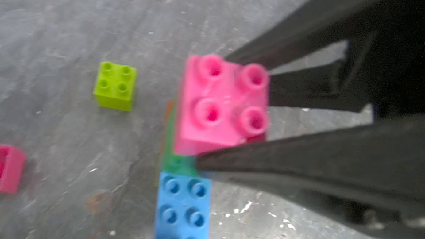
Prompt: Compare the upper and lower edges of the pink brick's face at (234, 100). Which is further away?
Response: upper

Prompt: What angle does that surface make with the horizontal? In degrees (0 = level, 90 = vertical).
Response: 6°

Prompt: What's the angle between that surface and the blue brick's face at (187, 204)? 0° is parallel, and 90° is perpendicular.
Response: 2°

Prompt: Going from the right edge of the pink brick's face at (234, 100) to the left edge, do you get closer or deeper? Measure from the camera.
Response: closer

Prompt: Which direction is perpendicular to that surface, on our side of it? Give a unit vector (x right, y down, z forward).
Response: x=0.35, y=-0.35, z=-0.87

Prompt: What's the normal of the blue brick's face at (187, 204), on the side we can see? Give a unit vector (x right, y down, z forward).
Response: x=0.32, y=-0.38, z=-0.87

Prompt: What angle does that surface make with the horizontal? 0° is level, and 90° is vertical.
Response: 4°

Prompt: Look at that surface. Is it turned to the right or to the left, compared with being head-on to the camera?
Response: right

